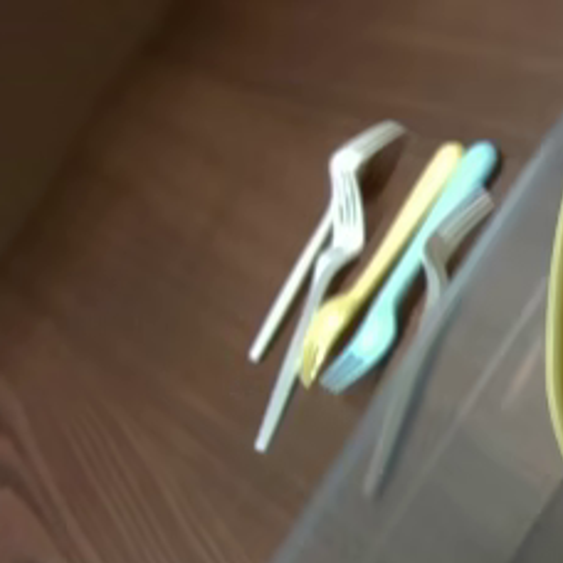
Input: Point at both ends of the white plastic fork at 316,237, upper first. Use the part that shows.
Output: 379,112 and 253,362
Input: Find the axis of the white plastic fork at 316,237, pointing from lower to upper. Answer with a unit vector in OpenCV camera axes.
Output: x=0.44, y=-0.90, z=-0.06
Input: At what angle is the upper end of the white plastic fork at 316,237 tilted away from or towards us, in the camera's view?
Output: 0 degrees
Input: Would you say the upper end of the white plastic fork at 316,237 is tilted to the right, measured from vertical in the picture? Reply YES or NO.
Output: YES
